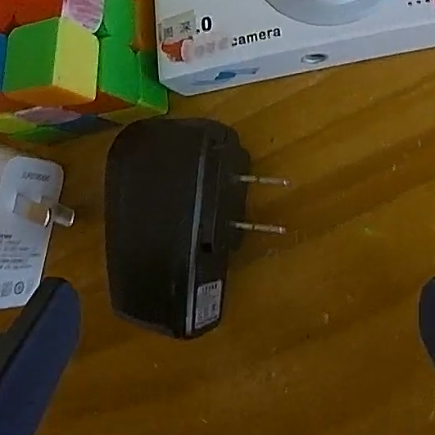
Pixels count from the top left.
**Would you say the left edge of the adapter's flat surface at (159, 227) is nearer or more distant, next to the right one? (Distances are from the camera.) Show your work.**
Normal (right, down, forward): x=-0.39, y=0.01, z=-0.92
Result: more distant

